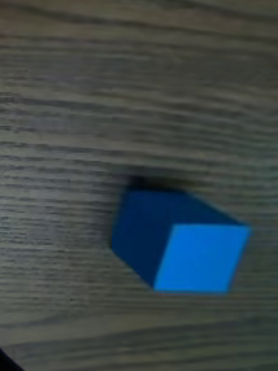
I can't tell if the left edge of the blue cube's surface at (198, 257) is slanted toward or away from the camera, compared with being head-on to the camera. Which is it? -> toward
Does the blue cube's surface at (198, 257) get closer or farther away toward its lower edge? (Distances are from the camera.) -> farther away
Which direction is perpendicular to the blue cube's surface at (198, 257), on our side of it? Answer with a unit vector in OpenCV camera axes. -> x=0.53, y=0.37, z=-0.76
